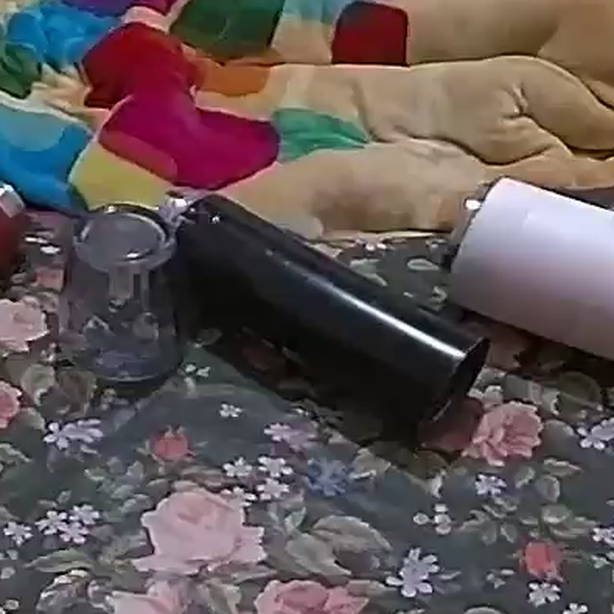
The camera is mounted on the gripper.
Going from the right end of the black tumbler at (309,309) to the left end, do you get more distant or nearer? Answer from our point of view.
more distant

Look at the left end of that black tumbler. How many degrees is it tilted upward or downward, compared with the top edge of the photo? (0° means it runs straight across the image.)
up by 32 degrees

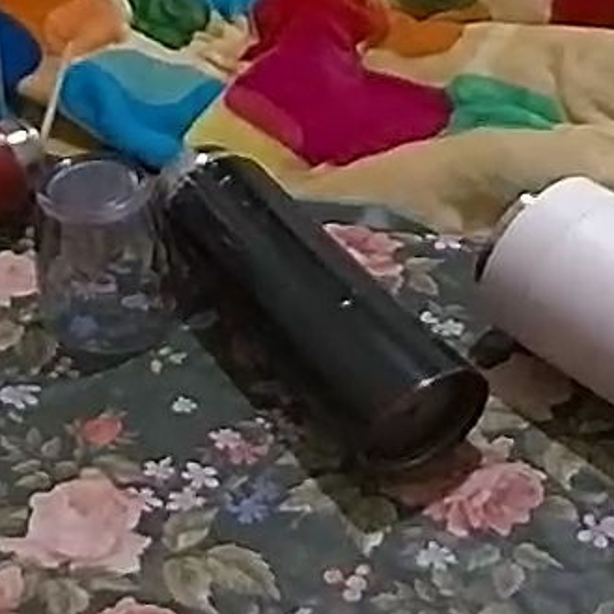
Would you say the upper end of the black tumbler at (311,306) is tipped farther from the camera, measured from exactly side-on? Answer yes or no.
yes

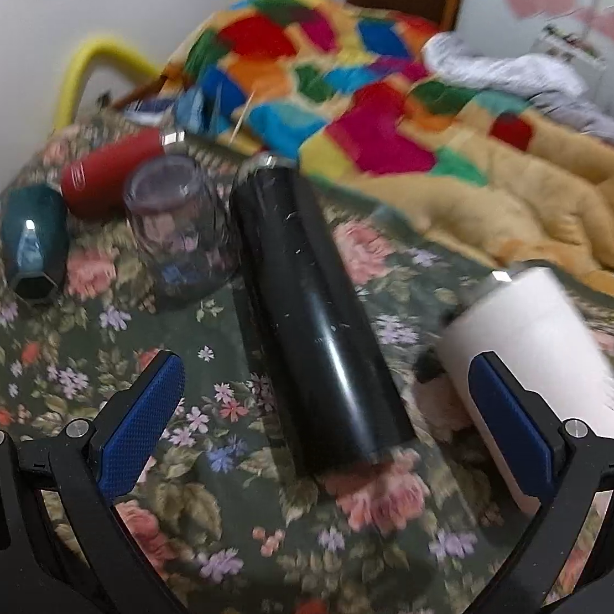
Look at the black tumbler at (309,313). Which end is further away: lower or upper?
upper

